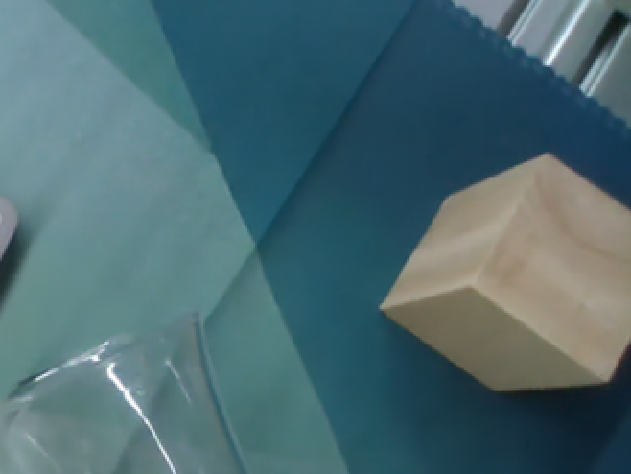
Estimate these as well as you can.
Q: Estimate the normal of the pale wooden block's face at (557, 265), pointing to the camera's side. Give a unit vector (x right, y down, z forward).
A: (0.40, -0.22, -0.89)
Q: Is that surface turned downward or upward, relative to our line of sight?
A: up
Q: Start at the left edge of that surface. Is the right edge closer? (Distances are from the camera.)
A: no
